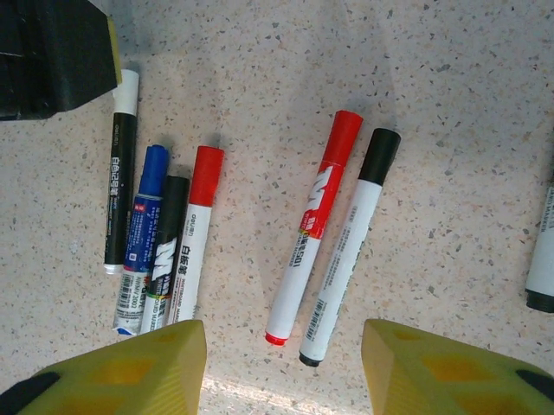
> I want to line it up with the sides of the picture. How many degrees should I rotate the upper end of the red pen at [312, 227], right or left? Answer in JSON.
{"turn": "left", "degrees": 18}
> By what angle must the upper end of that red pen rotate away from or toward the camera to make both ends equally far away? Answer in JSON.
{"turn": "away", "degrees": 5}
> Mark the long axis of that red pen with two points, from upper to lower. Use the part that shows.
[350, 111] and [273, 344]
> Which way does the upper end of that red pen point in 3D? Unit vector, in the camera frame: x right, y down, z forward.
[0.30, -0.95, -0.05]
